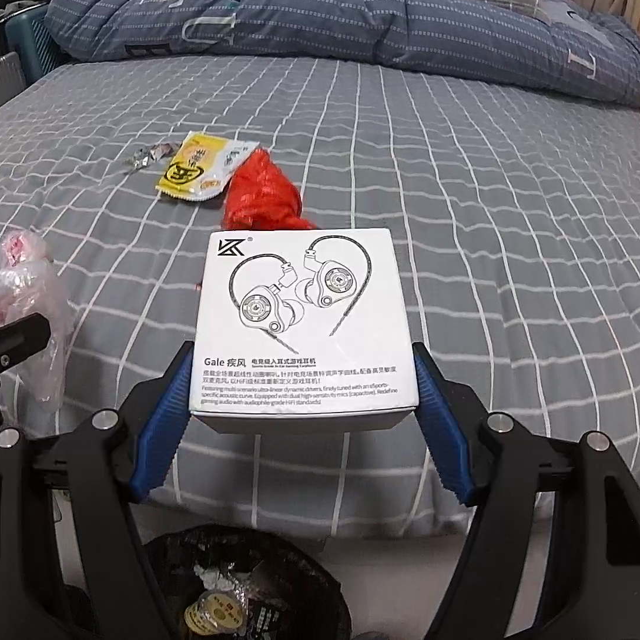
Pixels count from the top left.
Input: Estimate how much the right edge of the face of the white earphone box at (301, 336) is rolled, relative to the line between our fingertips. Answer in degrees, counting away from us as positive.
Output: 0
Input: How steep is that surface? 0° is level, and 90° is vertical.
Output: 10°
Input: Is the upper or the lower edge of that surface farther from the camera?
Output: upper
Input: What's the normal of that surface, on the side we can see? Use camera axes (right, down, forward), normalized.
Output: x=0.03, y=-0.44, z=-0.90
